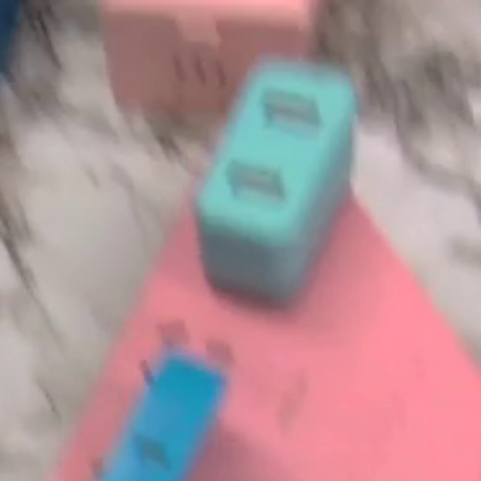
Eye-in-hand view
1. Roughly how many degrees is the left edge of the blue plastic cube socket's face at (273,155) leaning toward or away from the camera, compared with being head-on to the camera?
away from the camera by 3 degrees
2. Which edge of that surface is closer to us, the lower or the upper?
the lower edge
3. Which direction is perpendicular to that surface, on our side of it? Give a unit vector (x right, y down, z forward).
x=-0.07, y=-0.38, z=-0.92
